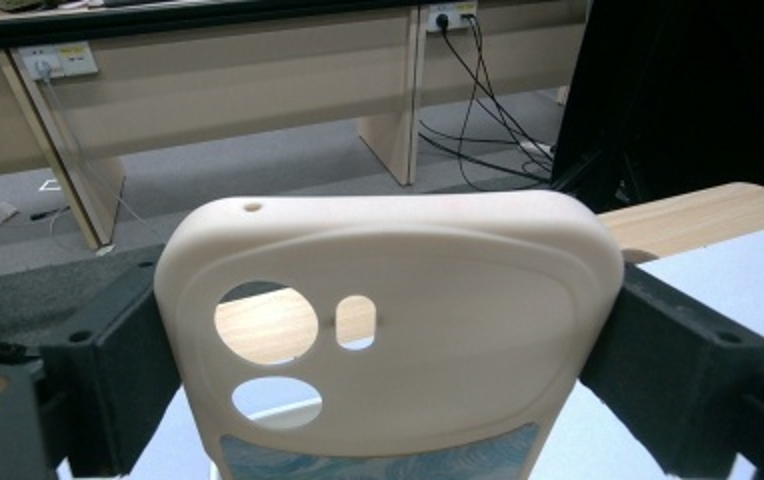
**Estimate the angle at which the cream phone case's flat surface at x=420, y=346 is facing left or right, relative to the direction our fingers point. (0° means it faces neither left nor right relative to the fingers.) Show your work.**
Normal (right, down, forward): (0.10, 0.43, -0.90)
Fingers: (-0.09, -0.30, 0.95)
Result: Right by 1°.

